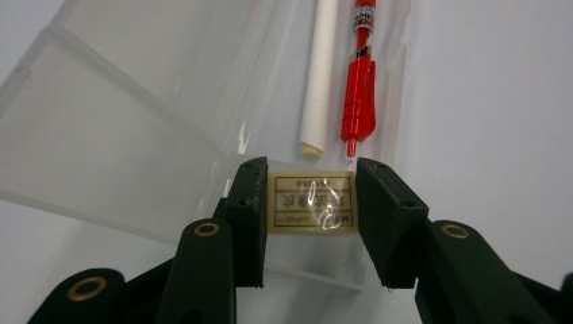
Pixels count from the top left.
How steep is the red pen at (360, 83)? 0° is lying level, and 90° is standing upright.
1 degree
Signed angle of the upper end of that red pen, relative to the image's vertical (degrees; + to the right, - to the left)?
4
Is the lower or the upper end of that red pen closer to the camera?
the lower end
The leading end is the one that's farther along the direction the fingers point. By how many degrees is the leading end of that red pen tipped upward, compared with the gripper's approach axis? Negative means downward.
52
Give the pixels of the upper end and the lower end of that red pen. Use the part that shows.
(365, 0) and (355, 157)
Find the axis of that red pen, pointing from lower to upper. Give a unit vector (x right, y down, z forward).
x=0.14, y=-0.93, z=0.35
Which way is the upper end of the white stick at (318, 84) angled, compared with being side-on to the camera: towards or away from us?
away from us
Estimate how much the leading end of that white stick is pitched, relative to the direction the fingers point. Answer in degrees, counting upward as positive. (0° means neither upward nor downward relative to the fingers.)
50
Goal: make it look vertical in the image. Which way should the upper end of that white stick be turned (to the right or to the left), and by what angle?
turn it 7 degrees to the left
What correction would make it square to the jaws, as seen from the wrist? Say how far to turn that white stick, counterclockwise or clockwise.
turn it 11 degrees counterclockwise
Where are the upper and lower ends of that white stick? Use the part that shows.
(329, 0) and (309, 158)
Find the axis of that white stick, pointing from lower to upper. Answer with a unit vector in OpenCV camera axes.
x=0.14, y=-0.92, z=0.38
